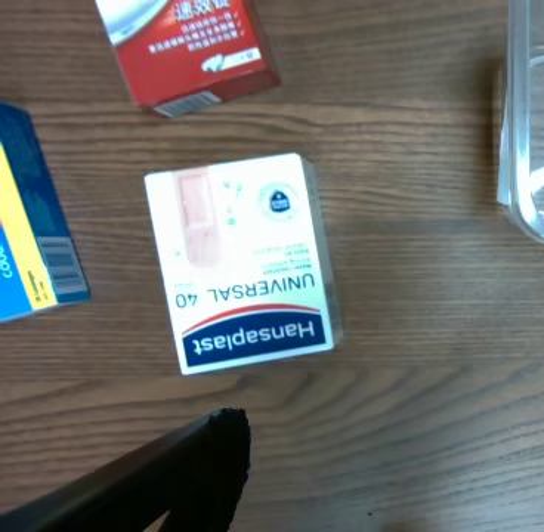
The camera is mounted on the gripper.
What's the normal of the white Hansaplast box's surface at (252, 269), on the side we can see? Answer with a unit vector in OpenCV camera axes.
(-0.29, 0.03, -0.96)
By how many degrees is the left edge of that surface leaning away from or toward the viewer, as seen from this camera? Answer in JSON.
{"direction": "away", "degrees": 19}
